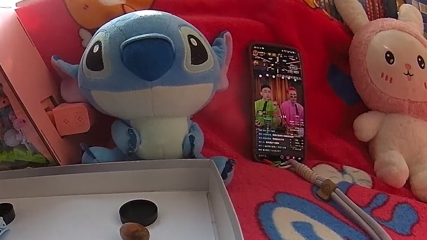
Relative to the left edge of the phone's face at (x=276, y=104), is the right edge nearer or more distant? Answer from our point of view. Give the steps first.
Normal (right, down, forward): x=0.09, y=-0.10, z=-0.99
Result: more distant
